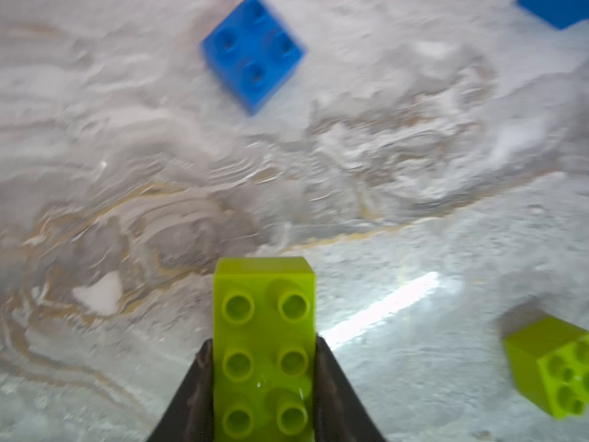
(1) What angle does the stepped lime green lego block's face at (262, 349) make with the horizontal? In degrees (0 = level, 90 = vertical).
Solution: 6 deg
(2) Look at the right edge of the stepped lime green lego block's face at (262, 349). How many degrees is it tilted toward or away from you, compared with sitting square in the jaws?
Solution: away from me by 1 deg
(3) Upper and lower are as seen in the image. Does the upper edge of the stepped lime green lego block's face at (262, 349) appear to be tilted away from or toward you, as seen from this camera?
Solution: toward me
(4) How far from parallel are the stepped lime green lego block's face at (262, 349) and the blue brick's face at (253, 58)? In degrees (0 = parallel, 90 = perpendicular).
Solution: 4 deg
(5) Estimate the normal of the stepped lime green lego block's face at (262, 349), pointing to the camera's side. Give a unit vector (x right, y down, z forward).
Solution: (0.12, 0.07, -0.99)
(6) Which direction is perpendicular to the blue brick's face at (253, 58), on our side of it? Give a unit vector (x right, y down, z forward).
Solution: (0.05, 0.10, -0.99)
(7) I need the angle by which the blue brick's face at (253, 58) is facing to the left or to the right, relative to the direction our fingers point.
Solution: to the left by 4 deg
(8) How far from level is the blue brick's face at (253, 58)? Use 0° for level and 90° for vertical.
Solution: 10 deg
